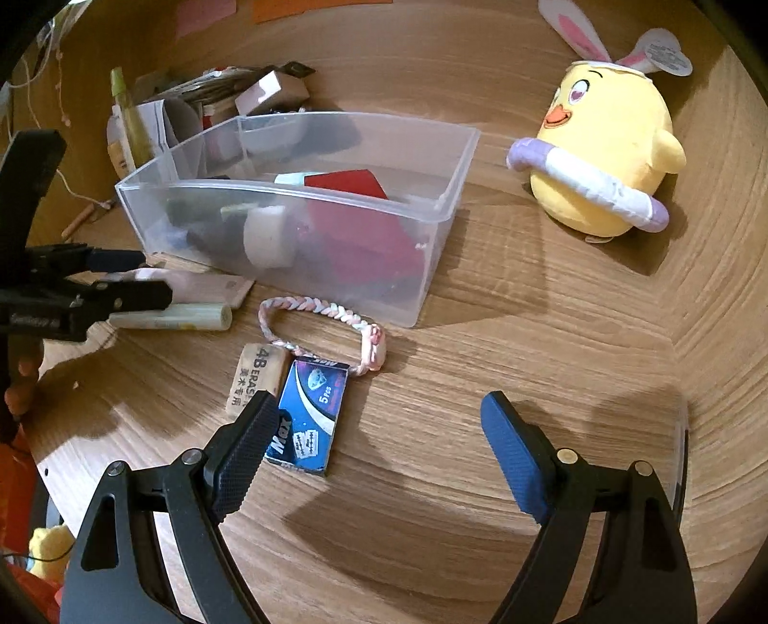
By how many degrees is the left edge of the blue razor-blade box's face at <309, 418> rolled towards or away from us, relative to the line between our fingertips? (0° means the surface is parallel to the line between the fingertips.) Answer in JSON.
{"direction": "towards", "degrees": 2}
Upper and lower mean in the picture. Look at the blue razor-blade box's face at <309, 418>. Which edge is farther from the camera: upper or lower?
Upper.
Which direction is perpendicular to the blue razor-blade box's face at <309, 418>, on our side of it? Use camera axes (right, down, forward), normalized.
(0.06, -0.60, -0.80)
